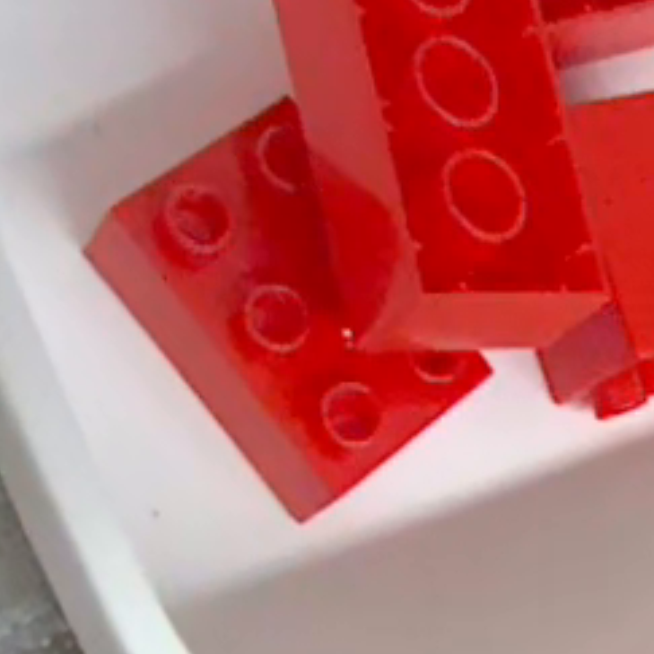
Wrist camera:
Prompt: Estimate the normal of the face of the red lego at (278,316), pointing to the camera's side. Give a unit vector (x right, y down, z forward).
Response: (0.18, -0.17, -0.97)

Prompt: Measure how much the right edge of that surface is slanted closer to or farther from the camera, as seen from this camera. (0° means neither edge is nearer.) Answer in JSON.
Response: {"direction": "farther", "degrees": 9}

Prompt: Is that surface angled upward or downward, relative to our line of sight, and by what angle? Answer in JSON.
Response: {"direction": "up", "degrees": 10}

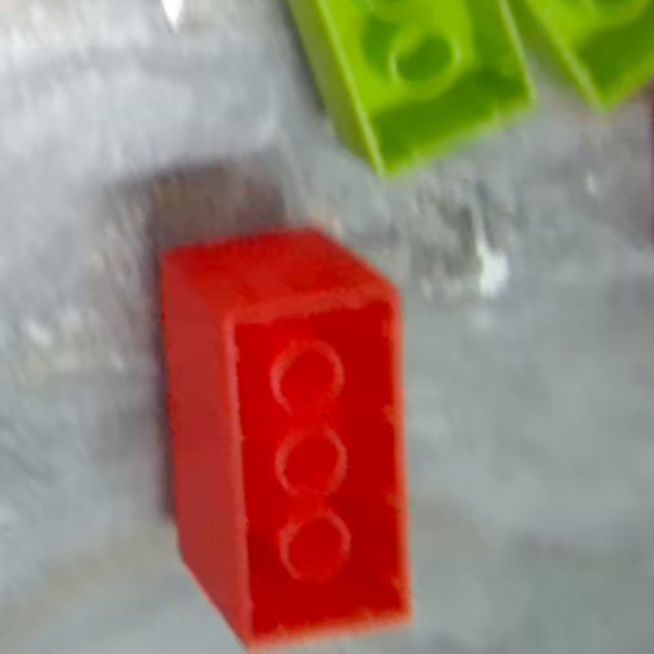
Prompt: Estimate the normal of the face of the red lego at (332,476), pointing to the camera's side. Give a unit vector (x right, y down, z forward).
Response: (0.49, 0.51, -0.71)

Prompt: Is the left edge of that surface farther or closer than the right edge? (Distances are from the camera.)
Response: closer

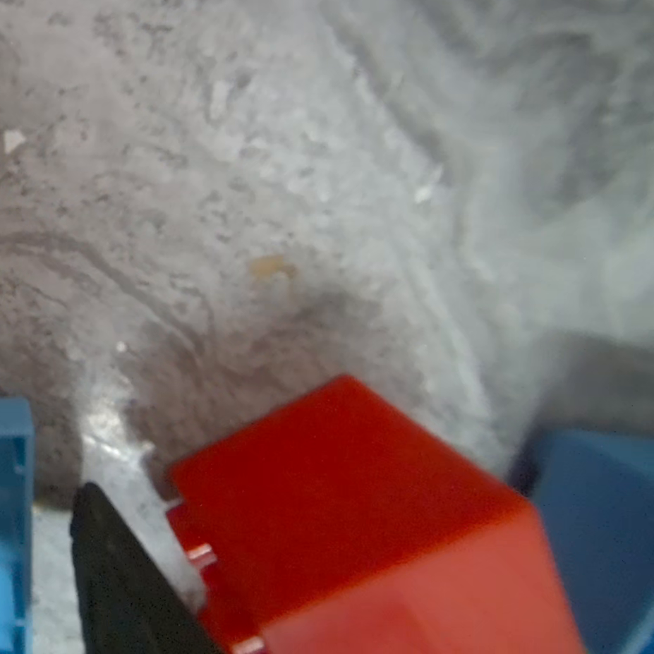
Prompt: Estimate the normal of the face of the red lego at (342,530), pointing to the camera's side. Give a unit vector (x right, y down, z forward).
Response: (-0.03, -0.58, -0.81)

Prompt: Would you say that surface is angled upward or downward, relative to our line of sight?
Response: up

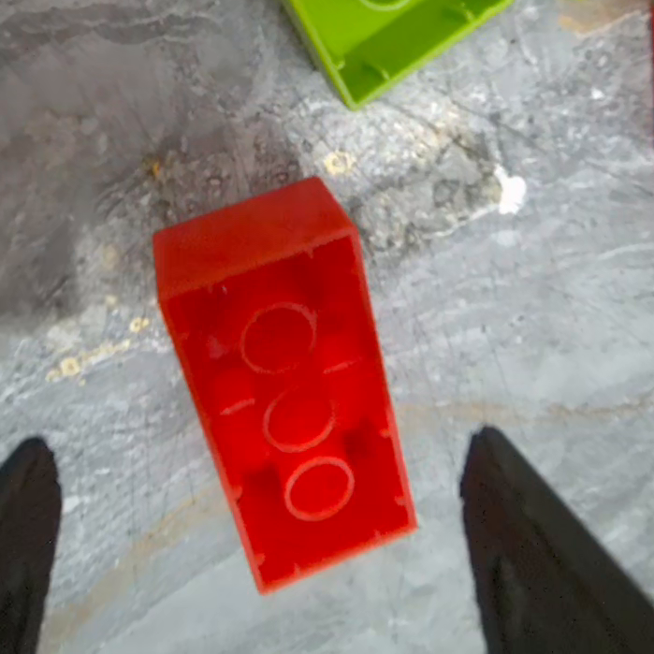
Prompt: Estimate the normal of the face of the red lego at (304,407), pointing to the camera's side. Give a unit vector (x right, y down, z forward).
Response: (0.25, 0.56, -0.79)

